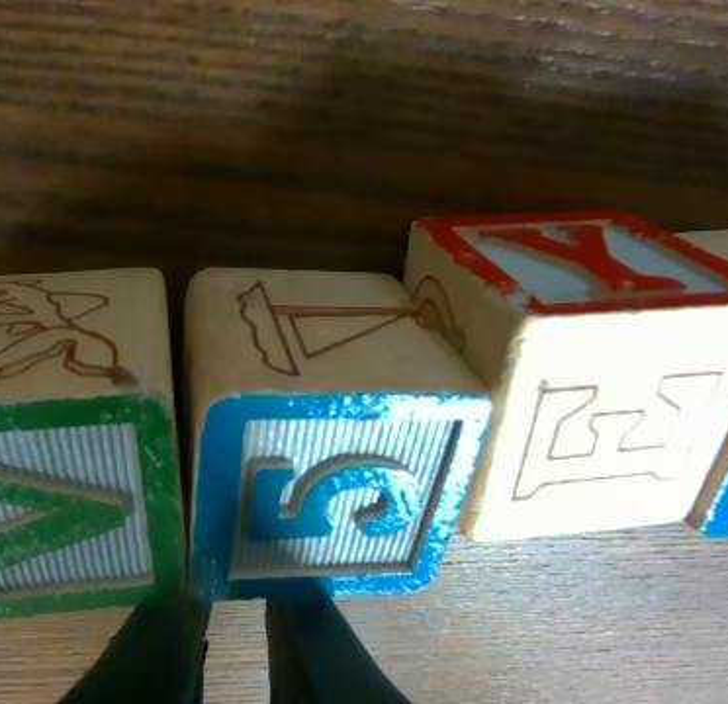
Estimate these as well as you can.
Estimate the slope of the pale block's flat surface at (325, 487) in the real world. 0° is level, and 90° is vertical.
4 deg
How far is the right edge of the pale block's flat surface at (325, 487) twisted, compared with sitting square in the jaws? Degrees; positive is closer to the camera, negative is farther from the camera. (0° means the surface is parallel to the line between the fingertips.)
-3
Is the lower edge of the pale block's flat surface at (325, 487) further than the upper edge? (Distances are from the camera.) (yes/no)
yes
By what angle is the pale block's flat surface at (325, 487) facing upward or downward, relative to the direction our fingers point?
4 deg down
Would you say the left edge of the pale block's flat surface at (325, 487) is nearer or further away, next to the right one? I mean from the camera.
nearer
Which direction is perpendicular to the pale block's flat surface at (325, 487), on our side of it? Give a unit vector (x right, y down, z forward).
x=0.22, y=0.48, z=-0.85
